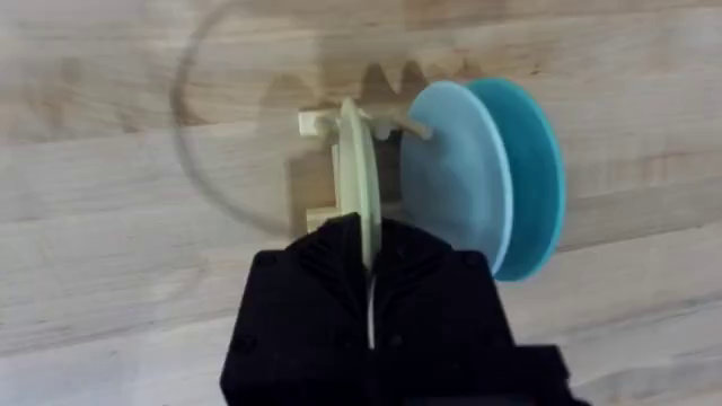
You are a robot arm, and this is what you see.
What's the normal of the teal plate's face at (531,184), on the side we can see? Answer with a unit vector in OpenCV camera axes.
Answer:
(-0.89, 0.16, -0.44)
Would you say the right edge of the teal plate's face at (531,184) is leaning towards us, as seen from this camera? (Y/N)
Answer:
Y
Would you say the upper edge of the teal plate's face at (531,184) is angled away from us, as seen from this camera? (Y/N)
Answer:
N
